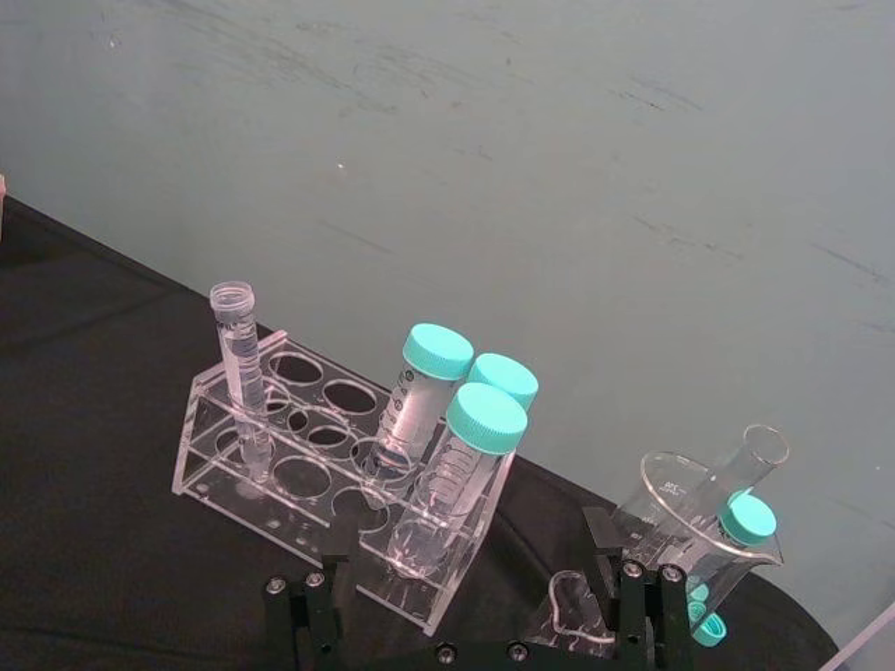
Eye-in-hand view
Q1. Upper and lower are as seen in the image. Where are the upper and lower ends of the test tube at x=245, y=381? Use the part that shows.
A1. x=228, y=282 and x=262, y=481

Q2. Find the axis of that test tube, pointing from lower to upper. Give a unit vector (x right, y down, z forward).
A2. (0.06, -0.85, -0.52)

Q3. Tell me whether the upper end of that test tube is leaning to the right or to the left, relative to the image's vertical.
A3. left

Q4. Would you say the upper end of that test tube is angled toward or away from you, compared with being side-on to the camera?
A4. toward

